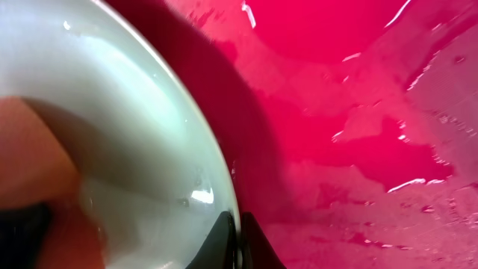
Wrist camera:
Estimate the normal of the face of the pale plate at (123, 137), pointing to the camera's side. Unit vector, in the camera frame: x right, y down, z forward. x=-0.20, y=0.32, z=-0.92
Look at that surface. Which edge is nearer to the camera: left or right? The right edge
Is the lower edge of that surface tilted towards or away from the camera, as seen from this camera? Away from the camera
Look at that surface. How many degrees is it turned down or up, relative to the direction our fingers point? 5 degrees up
